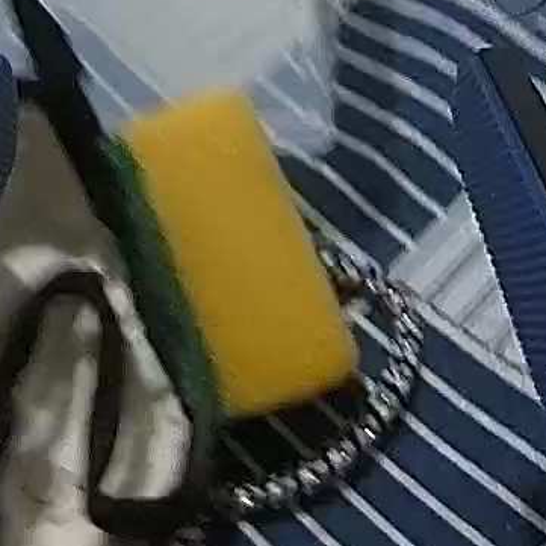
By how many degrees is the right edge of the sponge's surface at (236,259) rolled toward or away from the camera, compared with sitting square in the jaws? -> 2° away from the camera
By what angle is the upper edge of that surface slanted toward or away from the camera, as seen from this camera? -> 3° away from the camera
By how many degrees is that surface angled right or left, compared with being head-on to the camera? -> 3° right
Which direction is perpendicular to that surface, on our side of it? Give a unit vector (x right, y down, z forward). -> x=0.09, y=-0.04, z=-1.00
